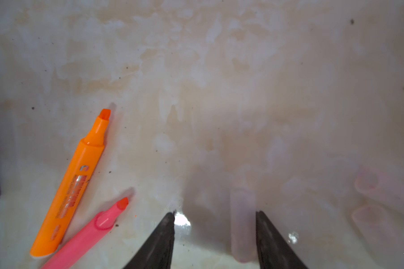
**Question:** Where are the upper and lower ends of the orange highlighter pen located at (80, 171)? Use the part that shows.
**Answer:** (109, 109) and (39, 257)

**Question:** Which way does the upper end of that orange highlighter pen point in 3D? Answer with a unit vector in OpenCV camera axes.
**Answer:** (0.49, -0.86, -0.10)

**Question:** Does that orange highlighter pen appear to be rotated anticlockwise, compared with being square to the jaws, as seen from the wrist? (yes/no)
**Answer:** No

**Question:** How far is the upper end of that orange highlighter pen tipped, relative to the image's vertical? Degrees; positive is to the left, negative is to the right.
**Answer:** -25

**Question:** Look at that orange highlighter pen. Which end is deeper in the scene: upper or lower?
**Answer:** The lower end

